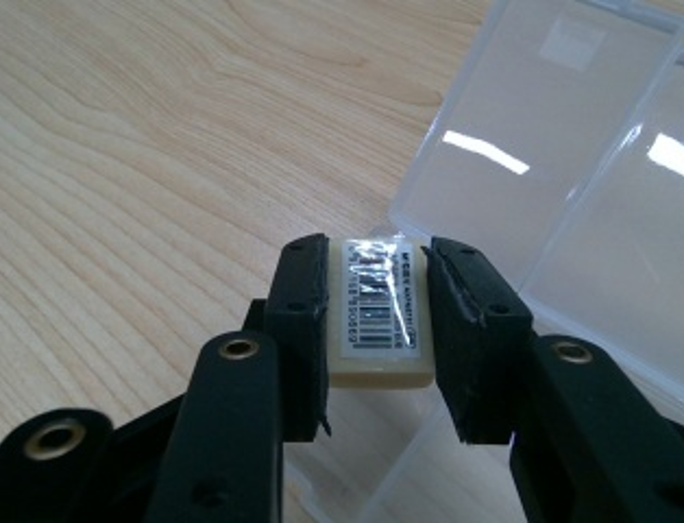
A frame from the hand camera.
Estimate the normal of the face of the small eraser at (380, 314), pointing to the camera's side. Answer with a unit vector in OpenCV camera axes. (0.02, -0.49, -0.87)
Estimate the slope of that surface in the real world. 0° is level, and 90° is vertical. 5 degrees
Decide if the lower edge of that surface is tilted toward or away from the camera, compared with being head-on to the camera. Toward the camera
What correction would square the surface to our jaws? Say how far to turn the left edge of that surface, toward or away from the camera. 0 degrees
